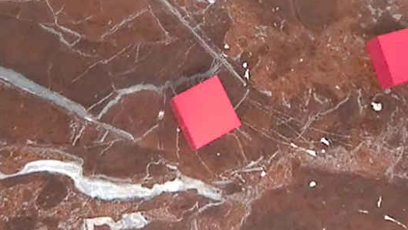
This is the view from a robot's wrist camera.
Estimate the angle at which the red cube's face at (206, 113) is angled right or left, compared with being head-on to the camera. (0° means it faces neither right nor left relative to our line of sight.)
right by 14 degrees
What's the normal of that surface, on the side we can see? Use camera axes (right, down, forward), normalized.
[0.23, -0.16, -0.96]
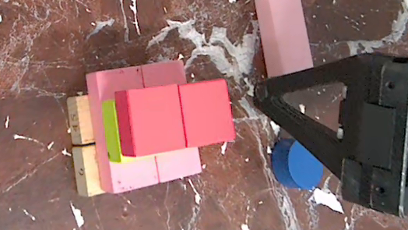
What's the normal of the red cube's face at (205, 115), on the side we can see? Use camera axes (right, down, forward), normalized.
[0.60, -0.05, -0.80]
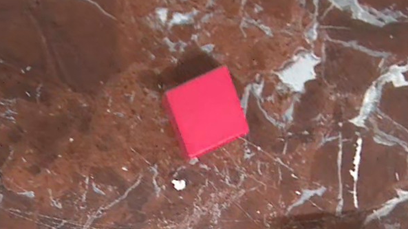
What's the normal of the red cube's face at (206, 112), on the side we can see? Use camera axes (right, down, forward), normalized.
[0.20, -0.13, -0.97]
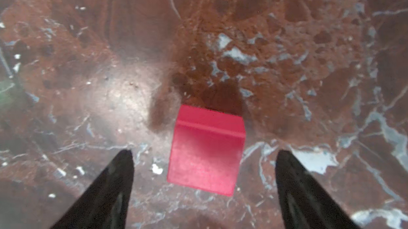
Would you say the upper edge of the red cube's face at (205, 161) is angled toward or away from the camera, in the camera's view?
toward
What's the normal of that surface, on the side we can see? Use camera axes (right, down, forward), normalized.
[-0.07, 0.51, -0.86]
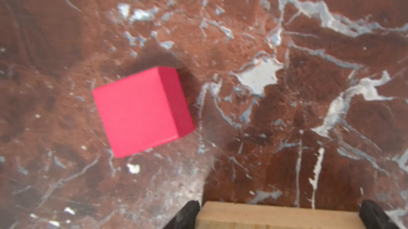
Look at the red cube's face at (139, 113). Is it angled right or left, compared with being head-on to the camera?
left
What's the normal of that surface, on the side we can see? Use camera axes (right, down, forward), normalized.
[-0.38, 0.16, -0.91]
